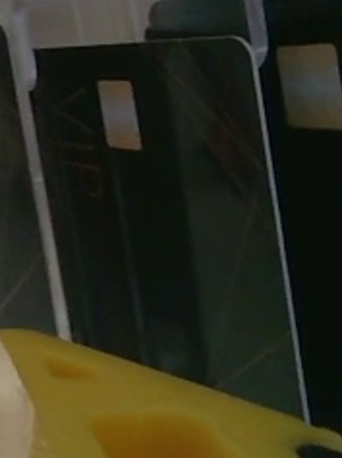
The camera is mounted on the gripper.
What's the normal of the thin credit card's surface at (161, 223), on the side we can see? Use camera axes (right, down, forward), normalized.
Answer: (-0.54, 0.28, -0.79)
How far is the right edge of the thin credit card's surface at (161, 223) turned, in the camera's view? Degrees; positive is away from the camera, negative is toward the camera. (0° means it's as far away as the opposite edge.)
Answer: -35
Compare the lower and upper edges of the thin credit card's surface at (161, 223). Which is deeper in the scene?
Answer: Lower
